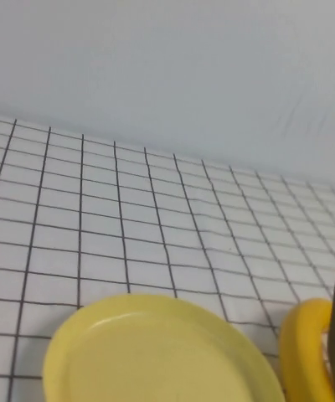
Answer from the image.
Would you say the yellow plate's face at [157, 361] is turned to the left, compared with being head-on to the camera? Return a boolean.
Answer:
False
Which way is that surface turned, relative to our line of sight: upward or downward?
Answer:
Upward
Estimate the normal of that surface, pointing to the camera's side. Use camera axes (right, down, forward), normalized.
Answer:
[0.26, -0.84, -0.48]
